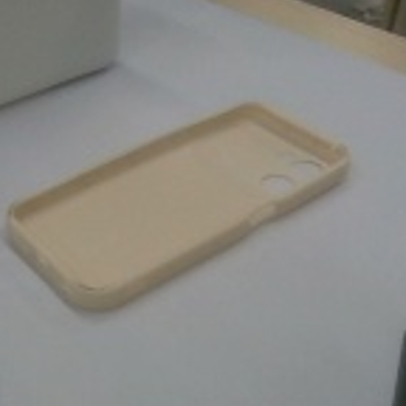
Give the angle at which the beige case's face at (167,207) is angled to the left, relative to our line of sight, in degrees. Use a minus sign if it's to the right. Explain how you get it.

Normal (right, down, forward): [0.05, -0.80, -0.60]
Result: -1

